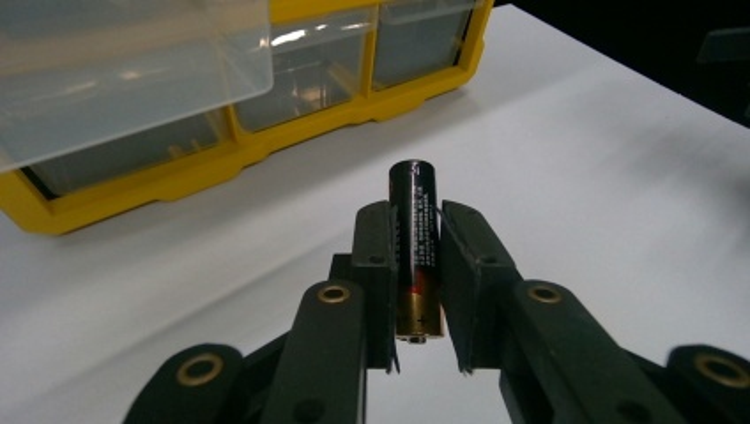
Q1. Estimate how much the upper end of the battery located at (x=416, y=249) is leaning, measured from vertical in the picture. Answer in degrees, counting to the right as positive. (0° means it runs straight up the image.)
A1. -3

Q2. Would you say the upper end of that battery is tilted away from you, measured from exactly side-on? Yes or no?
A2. Yes

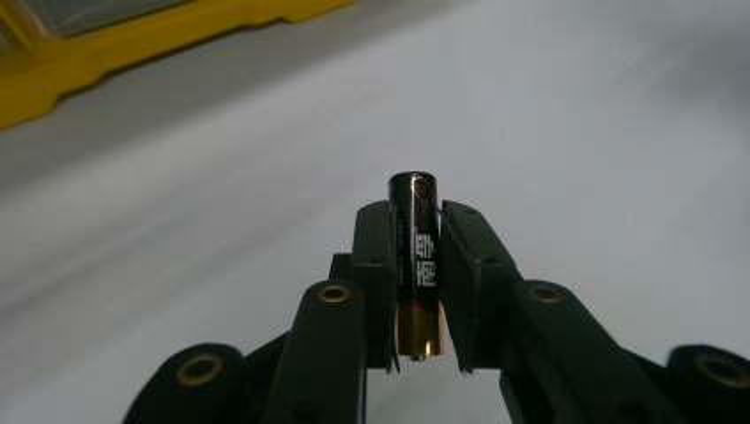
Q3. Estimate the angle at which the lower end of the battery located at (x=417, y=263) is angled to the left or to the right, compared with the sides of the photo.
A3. Right by 1 deg

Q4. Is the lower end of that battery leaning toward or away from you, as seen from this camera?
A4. Toward

